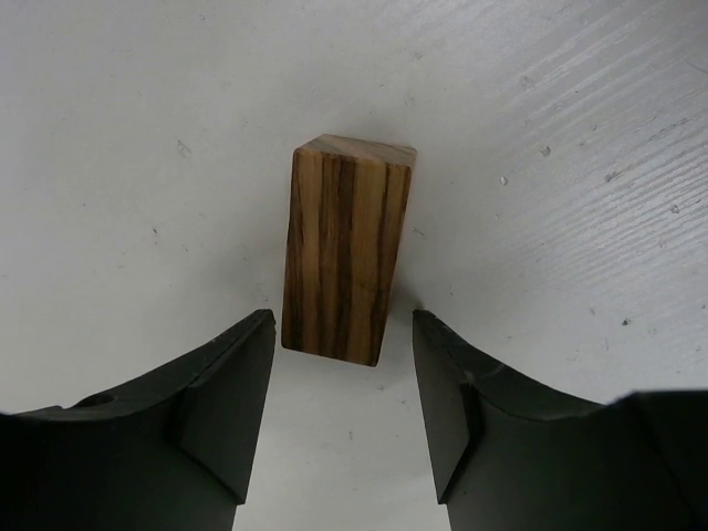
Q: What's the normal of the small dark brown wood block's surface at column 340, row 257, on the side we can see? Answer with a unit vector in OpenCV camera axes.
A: x=-0.16, y=0.40, z=-0.90
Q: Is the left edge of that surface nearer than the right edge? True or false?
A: false
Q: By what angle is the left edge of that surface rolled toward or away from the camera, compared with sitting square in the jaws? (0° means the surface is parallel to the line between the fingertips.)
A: 9° away from the camera
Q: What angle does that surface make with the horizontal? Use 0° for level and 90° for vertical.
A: 1°
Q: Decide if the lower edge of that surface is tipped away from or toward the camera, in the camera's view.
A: away from the camera
